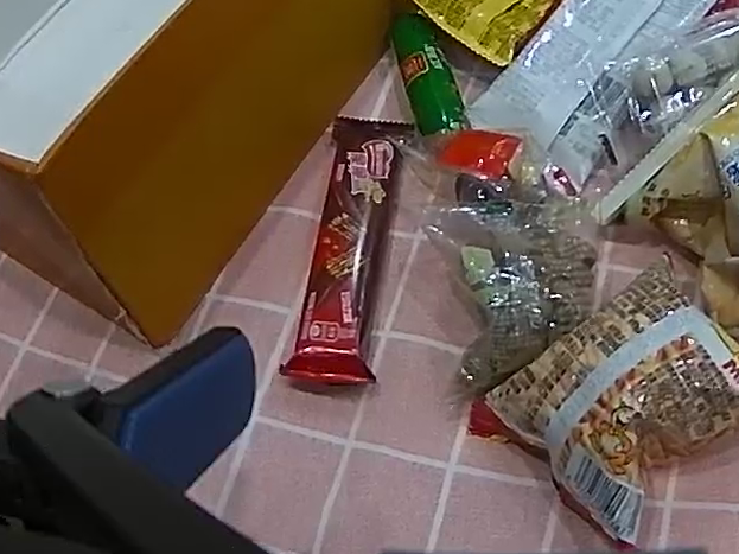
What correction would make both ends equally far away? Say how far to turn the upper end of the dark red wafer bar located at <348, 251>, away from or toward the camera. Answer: Turn it toward the camera by 33 deg
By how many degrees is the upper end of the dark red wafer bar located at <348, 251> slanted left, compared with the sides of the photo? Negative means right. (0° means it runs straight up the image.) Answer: -12
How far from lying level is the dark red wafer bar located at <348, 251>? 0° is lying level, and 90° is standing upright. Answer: 3 deg
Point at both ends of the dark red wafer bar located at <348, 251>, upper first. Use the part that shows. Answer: <377, 118> and <322, 384>
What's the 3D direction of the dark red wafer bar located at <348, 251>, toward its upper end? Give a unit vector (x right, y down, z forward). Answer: x=0.16, y=-0.84, z=0.51
